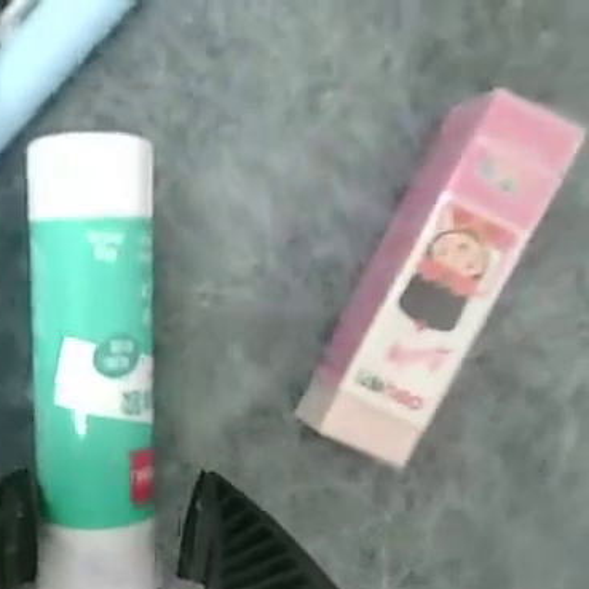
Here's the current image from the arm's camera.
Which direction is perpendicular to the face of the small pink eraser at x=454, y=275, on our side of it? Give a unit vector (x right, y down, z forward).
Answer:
(0.24, -0.01, -0.97)
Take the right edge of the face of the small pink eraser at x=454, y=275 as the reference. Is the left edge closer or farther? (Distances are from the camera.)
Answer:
Closer
